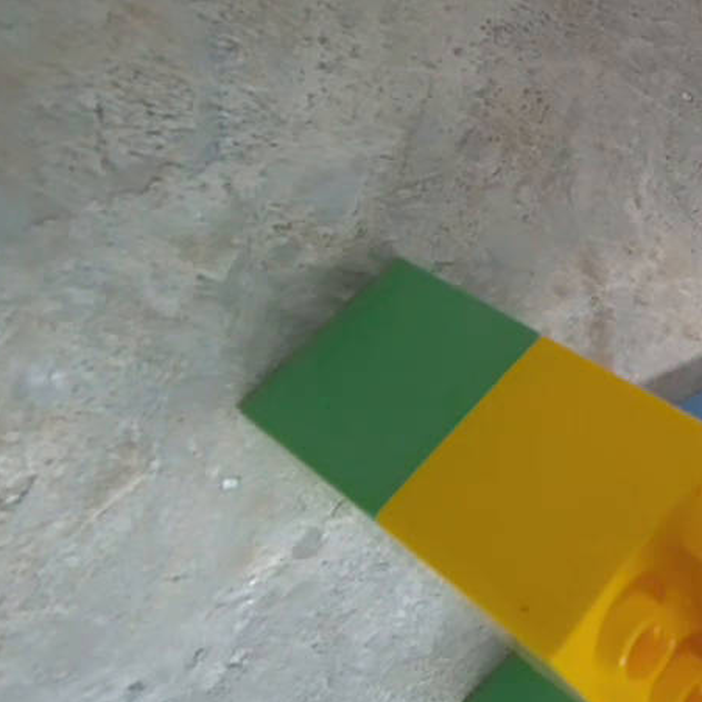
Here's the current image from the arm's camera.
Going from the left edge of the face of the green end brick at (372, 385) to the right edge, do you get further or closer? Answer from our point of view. closer
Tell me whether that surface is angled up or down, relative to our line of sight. up
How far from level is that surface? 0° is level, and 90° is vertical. 89 degrees
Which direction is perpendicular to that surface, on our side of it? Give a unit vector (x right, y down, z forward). (-0.54, -0.58, -0.61)
